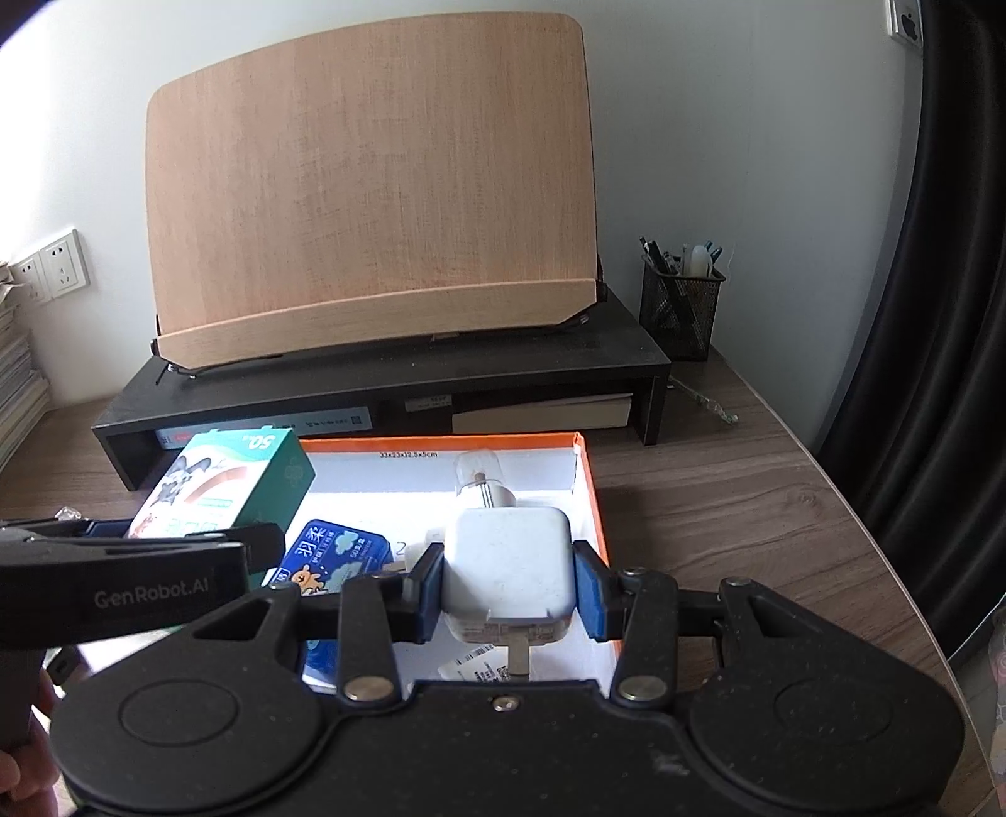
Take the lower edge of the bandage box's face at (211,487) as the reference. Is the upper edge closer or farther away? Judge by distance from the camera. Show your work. Normal (right, down, forward): (-0.13, -0.79, -0.60)
Result: farther away
